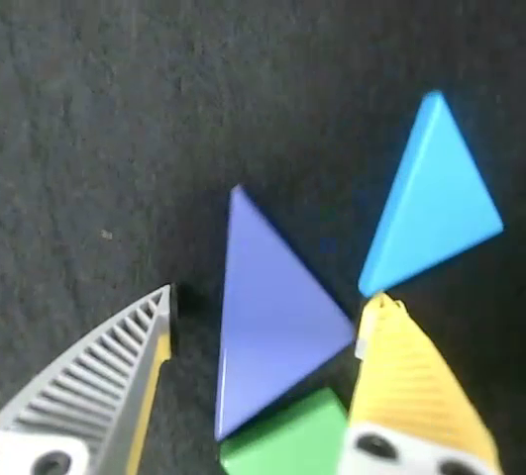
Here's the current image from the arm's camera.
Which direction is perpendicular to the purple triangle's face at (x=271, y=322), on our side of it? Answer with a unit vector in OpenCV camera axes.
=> x=0.02, y=0.19, z=-0.98
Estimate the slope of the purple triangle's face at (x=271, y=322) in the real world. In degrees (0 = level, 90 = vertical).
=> 1°
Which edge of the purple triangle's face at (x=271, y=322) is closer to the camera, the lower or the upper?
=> the upper edge
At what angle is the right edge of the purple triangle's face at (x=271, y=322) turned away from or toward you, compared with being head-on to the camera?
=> 2° away from me
